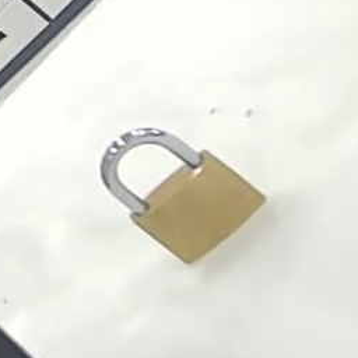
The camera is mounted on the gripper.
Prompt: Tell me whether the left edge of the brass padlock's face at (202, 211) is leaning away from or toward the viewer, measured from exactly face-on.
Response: Toward the viewer.

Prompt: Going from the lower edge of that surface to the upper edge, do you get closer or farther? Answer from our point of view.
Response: Closer.

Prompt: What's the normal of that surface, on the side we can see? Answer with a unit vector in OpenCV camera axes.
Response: x=0.23, y=0.32, z=-0.92

